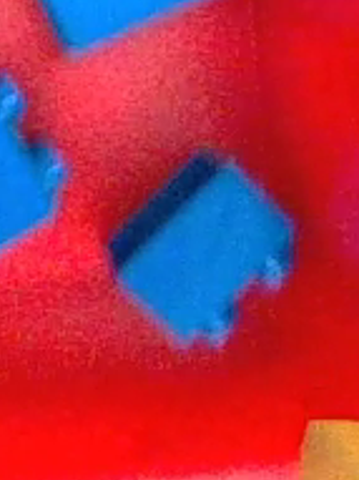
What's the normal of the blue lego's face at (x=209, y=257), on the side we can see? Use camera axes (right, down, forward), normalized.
x=0.17, y=0.19, z=-0.97

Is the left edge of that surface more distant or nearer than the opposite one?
Nearer

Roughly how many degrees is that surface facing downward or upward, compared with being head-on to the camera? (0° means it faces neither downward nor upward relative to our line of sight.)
12 degrees downward

